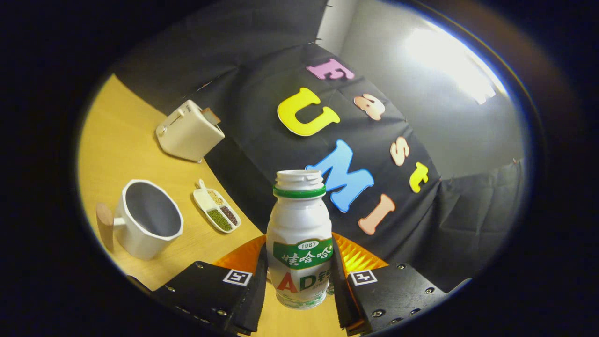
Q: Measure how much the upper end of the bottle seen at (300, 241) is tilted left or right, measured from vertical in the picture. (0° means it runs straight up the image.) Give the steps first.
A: Ends: upper (299, 170); lower (302, 309)
Result: Left by 1°
